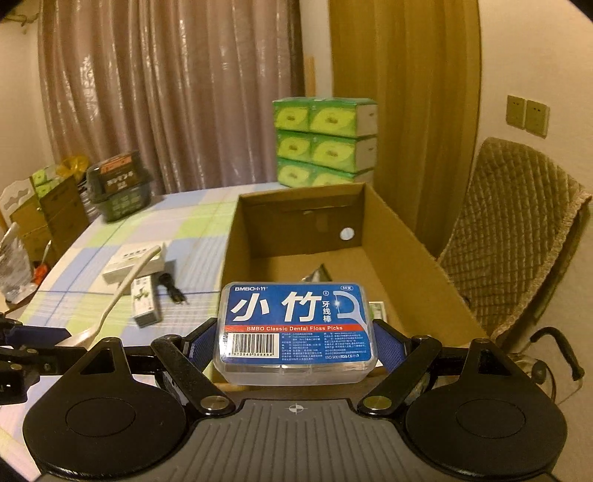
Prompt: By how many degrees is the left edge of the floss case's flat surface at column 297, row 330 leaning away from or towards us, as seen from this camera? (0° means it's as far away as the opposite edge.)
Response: towards by 2°

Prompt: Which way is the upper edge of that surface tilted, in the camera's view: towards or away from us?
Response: away

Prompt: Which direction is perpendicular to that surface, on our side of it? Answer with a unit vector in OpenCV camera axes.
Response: [0.03, -0.69, -0.72]

